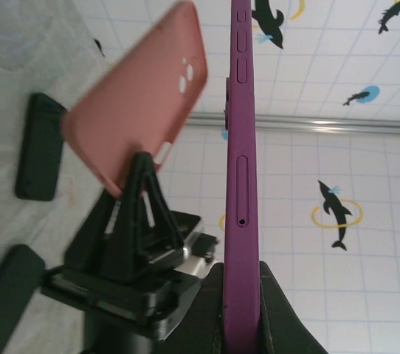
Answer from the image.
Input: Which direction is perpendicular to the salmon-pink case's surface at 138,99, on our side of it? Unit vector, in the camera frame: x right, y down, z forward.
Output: (0.89, 0.23, -0.38)
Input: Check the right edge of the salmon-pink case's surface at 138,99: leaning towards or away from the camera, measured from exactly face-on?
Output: Away from the camera.
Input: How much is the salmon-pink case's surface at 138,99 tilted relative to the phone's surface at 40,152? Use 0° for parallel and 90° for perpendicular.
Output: 17°.
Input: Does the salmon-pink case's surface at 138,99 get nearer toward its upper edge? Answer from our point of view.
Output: Yes.
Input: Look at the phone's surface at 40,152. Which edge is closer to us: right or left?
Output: The left edge.
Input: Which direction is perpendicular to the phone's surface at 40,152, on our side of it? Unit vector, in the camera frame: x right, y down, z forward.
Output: (0.98, 0.05, -0.17)
